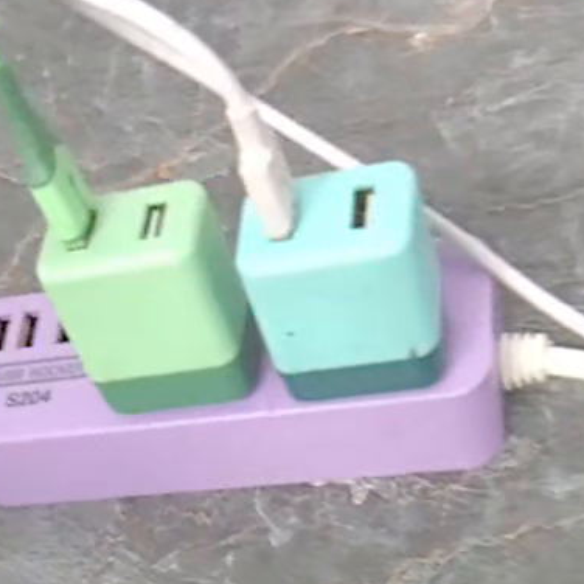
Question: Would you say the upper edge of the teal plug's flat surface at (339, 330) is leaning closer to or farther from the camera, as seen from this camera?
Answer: closer to the camera

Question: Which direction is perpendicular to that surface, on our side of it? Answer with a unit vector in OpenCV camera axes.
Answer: [-0.09, 0.71, -0.70]

